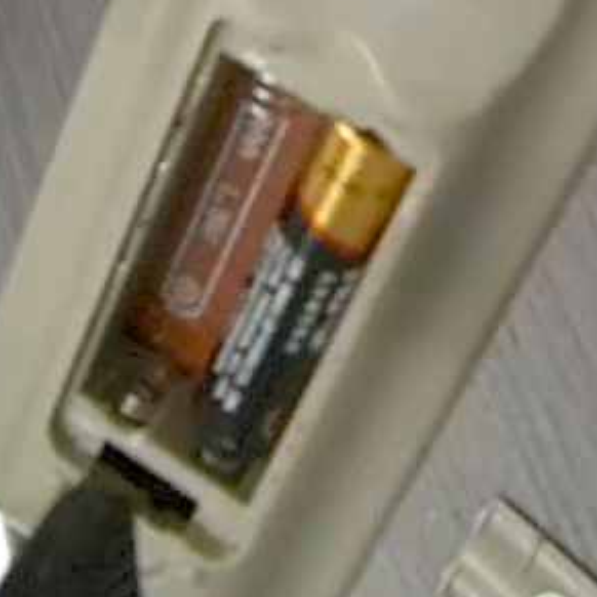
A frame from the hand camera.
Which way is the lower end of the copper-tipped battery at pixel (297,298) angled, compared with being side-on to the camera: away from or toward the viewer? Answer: Away from the viewer.
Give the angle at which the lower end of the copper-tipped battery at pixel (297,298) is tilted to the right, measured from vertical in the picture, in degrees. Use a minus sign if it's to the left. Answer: -24
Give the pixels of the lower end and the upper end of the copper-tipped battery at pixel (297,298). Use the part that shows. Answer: (217,475) and (371,135)
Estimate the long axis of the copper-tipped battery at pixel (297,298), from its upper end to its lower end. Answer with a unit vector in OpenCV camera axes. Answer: (-0.32, 0.65, 0.68)
